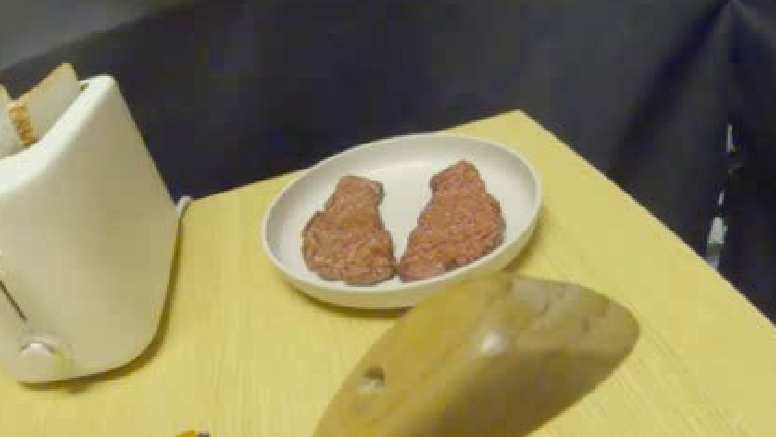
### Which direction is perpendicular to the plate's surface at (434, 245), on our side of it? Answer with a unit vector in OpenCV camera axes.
[-0.26, -0.79, -0.56]

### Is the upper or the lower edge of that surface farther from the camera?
Upper.

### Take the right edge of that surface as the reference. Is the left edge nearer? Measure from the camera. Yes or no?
No.

